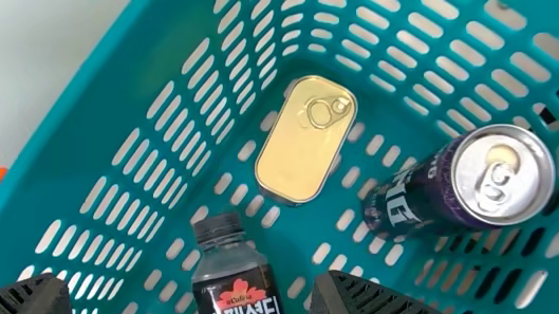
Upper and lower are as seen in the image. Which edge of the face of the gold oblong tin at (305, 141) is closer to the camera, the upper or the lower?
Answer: The lower edge
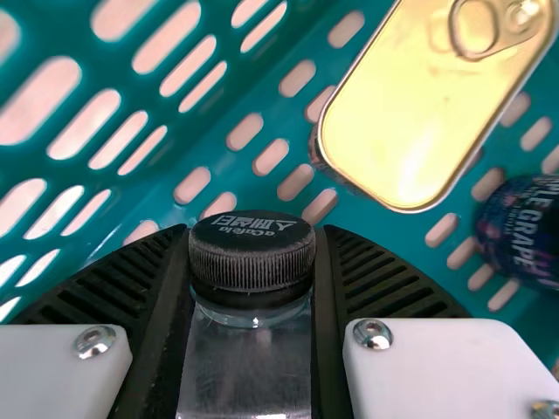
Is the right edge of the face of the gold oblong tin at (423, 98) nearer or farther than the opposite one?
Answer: Farther
